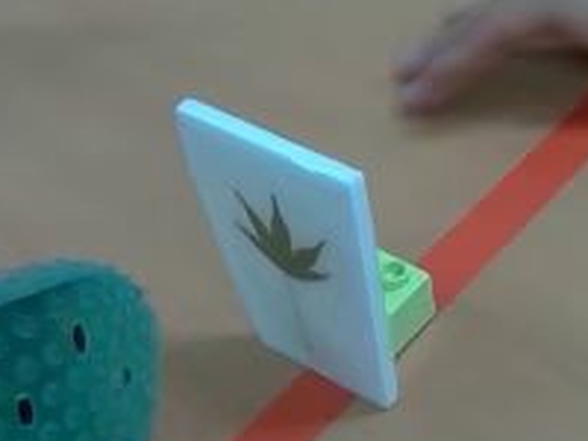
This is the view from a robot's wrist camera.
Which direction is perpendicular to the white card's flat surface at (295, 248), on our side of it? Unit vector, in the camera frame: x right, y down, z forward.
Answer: [-0.64, 0.62, -0.45]
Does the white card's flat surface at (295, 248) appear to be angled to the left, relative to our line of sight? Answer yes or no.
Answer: yes
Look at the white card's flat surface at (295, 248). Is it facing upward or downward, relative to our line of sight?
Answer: downward
